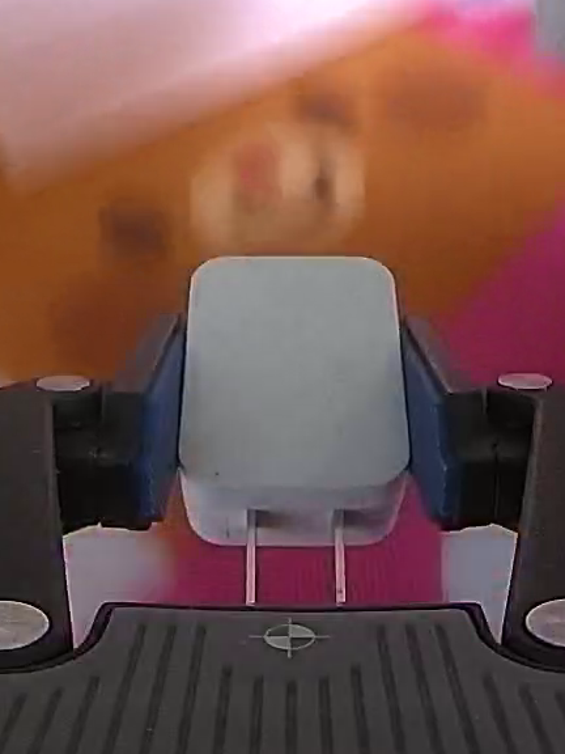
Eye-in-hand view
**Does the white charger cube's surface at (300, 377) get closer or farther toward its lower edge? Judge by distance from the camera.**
closer

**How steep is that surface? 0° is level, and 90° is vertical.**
5°

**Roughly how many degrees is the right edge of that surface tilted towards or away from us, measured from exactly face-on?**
towards by 2°

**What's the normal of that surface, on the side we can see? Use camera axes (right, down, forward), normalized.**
(-0.04, -0.55, -0.84)

